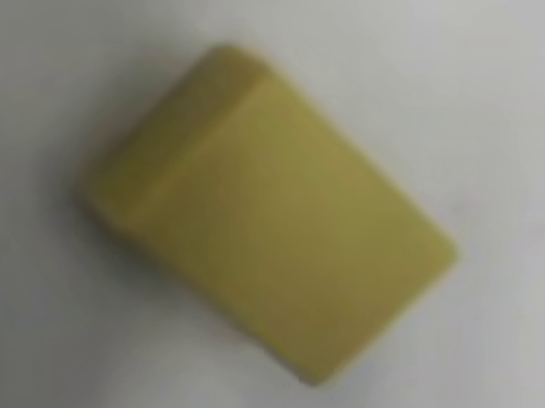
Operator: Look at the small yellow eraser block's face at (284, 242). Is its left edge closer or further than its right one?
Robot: closer
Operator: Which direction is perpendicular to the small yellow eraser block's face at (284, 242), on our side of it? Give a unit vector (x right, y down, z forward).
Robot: [0.37, 0.42, -0.83]
